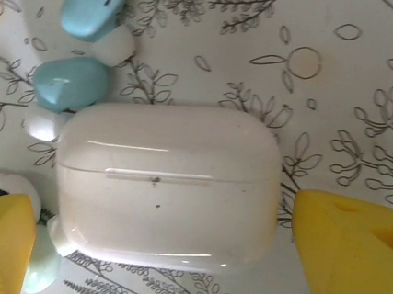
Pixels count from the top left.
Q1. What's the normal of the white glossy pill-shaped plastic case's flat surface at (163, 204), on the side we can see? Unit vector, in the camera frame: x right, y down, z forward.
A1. [-0.05, 0.29, -0.95]

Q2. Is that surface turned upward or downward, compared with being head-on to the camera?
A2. down

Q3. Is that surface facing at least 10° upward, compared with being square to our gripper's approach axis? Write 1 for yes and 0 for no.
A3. 1

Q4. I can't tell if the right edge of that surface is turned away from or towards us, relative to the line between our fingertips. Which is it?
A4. towards

